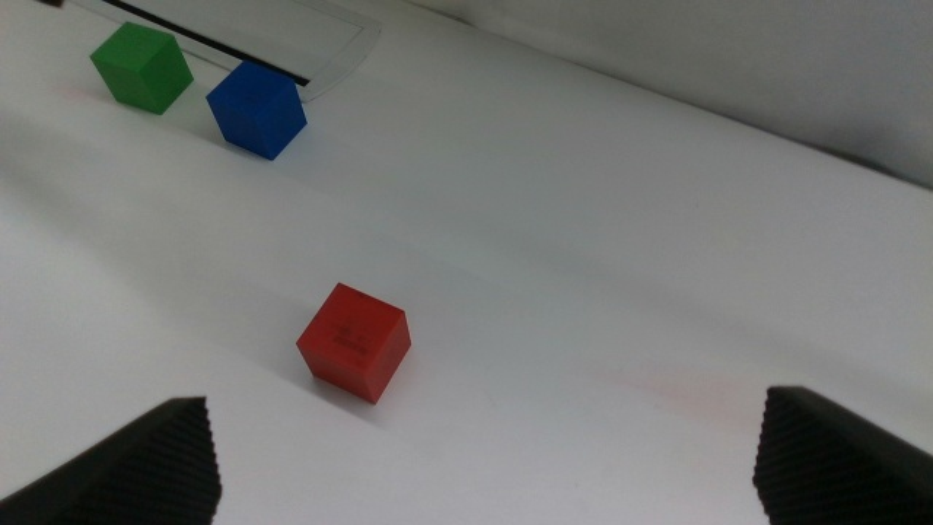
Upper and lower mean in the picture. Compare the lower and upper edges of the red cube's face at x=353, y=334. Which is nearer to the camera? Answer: Lower.
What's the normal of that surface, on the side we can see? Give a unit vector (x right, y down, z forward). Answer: (-0.04, -0.43, -0.90)
